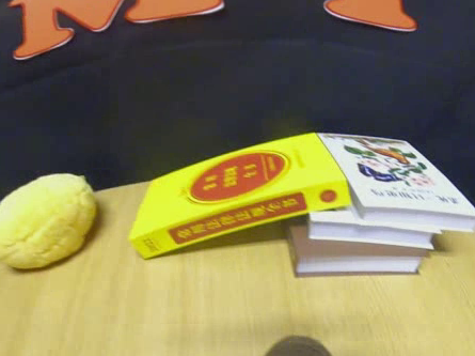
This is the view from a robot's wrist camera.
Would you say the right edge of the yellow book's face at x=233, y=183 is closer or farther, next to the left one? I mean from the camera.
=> closer
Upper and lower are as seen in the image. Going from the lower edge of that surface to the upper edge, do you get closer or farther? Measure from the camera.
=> farther
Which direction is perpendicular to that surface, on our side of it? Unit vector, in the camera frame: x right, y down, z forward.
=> (-0.36, -0.82, -0.44)
